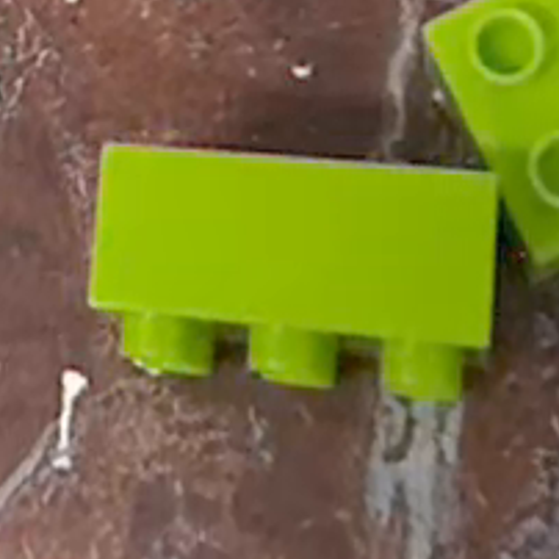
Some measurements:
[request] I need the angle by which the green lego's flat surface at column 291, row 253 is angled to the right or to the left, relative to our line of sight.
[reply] left by 5°
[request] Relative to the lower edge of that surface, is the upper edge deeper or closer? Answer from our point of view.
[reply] deeper
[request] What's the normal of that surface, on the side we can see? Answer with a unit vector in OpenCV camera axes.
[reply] (-0.10, -0.13, -0.99)
